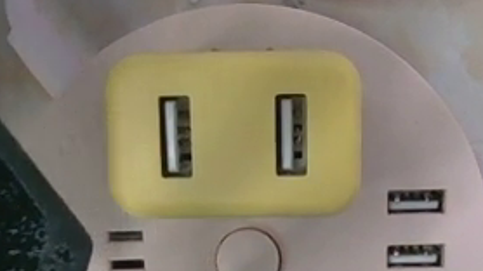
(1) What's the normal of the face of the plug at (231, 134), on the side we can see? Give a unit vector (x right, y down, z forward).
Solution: x=-0.03, y=0.00, z=-1.00
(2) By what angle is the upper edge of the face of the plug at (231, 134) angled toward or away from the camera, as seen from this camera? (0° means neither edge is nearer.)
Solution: 0°.
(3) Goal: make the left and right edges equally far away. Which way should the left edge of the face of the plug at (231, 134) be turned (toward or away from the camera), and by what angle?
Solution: Turn it 2° toward the camera.
